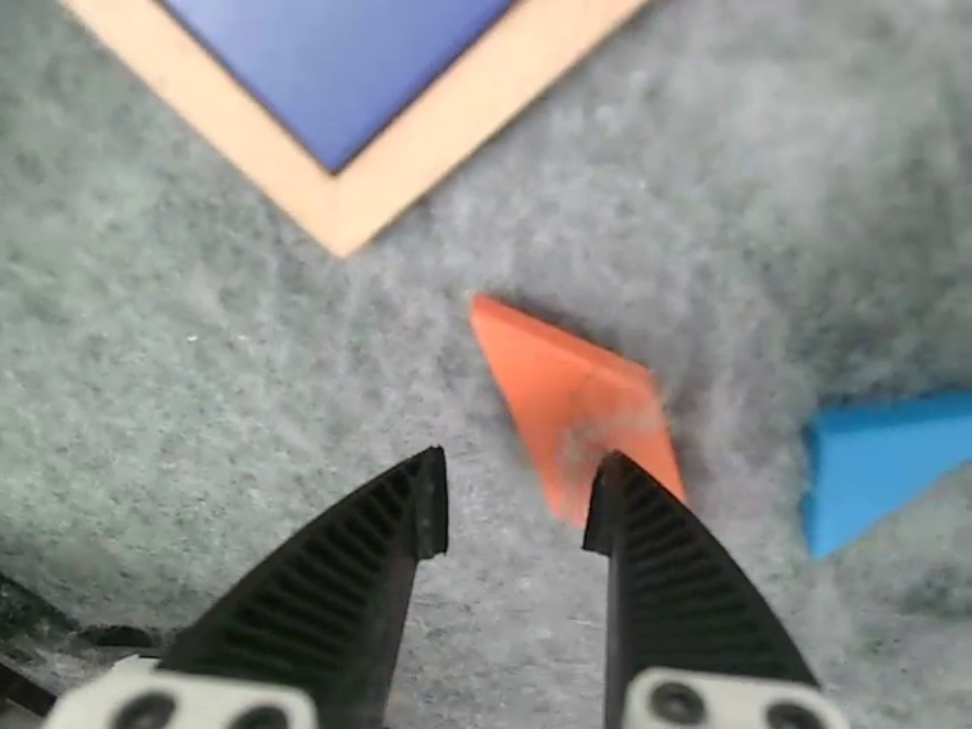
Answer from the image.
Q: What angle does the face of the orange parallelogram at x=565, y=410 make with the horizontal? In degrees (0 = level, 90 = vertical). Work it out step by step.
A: Normal (right, down, forward): x=-0.12, y=0.51, z=-0.85
Up: x=-0.10, y=0.55, z=-0.83
Result: 3°
